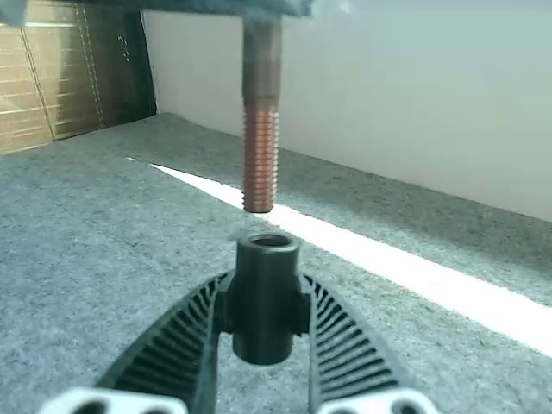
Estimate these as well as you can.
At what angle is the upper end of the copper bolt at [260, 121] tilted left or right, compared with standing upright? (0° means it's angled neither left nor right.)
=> 4° right
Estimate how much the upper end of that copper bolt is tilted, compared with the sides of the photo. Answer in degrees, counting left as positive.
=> -2
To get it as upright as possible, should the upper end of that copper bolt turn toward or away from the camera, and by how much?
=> turn it 18° toward the camera
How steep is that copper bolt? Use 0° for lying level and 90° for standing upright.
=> 72°
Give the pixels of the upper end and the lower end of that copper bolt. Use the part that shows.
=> [263, 19] and [257, 212]
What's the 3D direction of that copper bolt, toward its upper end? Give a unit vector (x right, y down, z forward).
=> (0.04, -0.98, -0.21)
